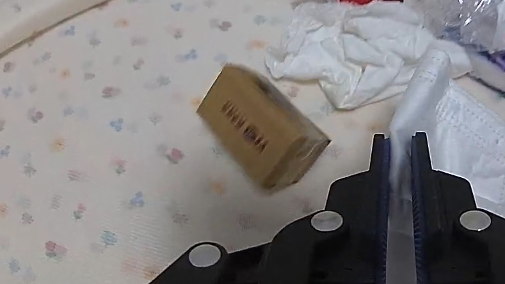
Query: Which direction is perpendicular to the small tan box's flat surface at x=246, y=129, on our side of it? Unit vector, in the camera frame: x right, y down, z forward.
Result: (-0.63, 0.11, -0.77)
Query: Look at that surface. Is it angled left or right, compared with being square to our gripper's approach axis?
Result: Left
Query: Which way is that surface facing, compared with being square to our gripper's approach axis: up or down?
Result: Up
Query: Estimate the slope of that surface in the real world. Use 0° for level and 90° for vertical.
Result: 49 degrees
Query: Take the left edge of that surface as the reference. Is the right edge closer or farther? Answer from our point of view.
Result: Closer
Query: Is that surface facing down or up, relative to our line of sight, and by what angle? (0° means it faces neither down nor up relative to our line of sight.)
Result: 6 degrees down
